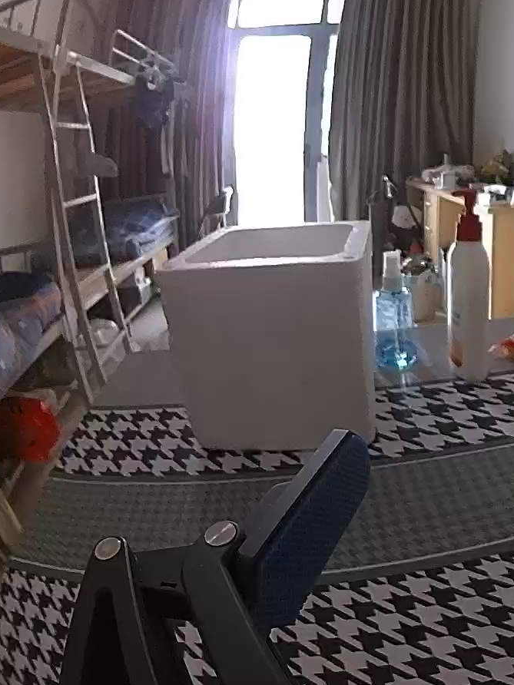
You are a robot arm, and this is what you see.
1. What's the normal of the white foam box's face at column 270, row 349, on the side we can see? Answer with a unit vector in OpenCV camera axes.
[-0.24, 0.41, -0.88]
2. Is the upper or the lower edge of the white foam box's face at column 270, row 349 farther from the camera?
the lower edge
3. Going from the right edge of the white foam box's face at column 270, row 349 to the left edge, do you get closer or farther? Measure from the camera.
farther
